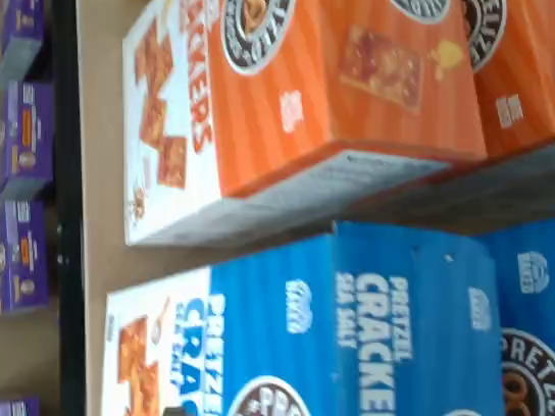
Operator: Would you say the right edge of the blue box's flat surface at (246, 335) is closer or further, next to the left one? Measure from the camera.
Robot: Closer
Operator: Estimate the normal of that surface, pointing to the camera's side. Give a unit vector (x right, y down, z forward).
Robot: (-0.83, -0.14, -0.54)
